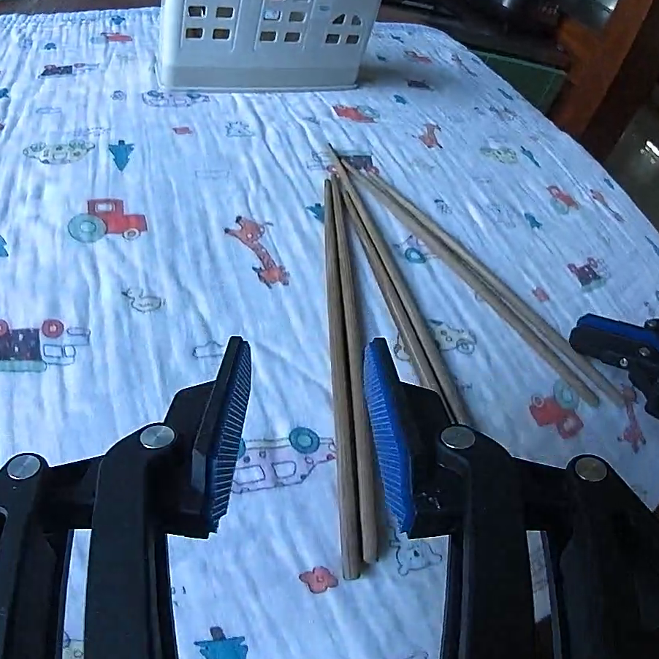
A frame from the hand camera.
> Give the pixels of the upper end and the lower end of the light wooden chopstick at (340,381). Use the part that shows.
(326,179) and (351,579)
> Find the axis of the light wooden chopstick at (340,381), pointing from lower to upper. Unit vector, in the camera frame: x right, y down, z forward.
x=-0.05, y=-0.85, z=0.53
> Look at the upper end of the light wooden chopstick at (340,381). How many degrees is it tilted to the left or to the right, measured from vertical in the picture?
3 degrees to the left
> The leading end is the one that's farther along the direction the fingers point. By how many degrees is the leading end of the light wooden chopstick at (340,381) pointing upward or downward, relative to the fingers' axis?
31 degrees upward
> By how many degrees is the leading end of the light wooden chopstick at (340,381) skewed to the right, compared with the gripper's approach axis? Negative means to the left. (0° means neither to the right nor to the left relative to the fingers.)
-1
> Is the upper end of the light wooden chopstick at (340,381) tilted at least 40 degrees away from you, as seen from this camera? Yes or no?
no
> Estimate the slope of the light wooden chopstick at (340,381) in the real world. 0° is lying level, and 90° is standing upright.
1 degree
